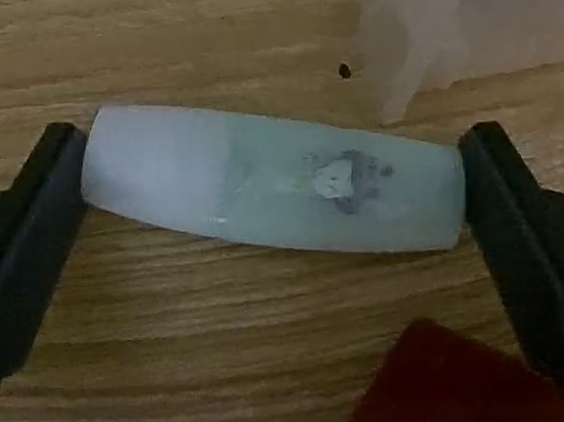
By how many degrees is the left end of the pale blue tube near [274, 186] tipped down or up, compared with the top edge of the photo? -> 6 deg up
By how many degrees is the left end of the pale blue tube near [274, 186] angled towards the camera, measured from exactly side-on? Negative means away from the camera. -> 1
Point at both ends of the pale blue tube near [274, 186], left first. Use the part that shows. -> [83, 158] and [466, 200]
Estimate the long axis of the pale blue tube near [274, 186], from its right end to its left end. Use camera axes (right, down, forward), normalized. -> x=-0.99, y=-0.11, z=-0.04
